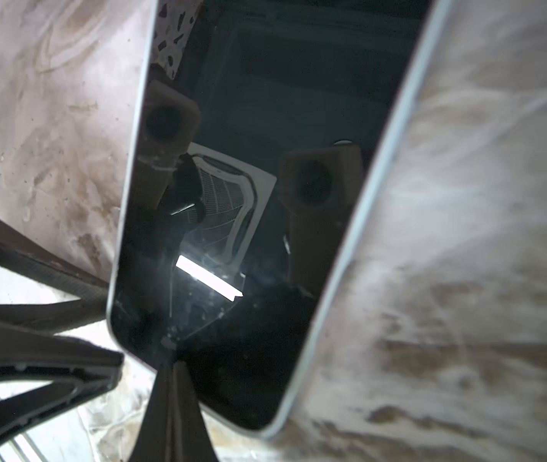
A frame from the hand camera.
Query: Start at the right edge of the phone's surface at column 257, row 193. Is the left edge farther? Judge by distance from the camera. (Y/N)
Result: Y
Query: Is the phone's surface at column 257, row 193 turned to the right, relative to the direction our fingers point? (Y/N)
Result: N
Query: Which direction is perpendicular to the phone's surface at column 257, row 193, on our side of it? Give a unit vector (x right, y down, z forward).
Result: (-0.10, 0.11, -0.99)
